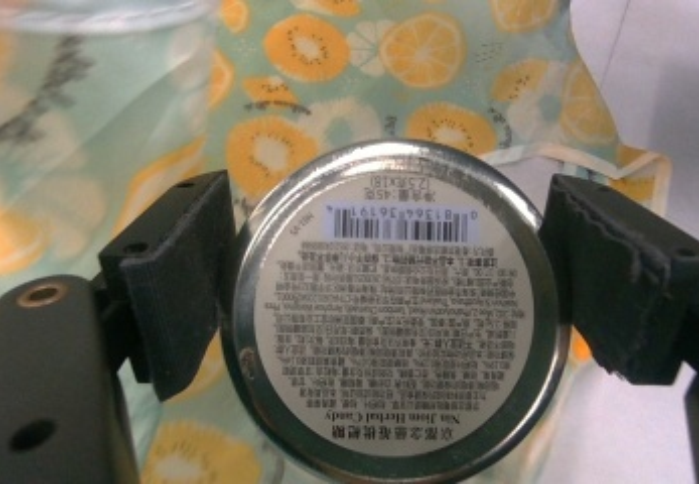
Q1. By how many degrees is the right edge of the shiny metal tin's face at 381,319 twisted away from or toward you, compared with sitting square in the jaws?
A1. 3 degrees away

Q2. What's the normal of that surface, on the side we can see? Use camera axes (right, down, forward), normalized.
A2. x=0.04, y=-0.08, z=-1.00

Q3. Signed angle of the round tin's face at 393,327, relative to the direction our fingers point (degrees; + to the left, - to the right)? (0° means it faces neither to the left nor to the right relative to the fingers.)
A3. -4

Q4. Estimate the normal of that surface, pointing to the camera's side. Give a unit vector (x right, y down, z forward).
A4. x=0.04, y=-0.08, z=-1.00

